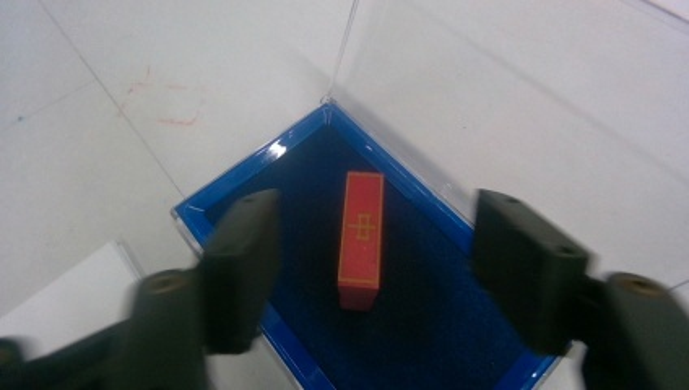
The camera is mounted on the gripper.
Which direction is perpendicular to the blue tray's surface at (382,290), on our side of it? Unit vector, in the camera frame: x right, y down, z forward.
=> [-0.01, -0.43, -0.90]
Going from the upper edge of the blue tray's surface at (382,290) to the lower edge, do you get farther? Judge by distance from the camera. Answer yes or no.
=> No.
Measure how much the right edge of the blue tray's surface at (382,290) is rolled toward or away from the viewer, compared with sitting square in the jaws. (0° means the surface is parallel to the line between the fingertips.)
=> 1° toward.
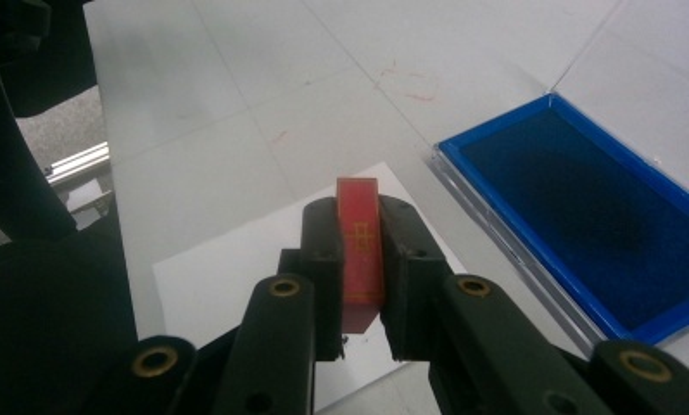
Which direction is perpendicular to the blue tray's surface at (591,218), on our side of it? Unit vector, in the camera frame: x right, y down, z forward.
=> [-0.07, -0.54, -0.84]
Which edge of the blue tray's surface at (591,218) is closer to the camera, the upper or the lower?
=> Lower.
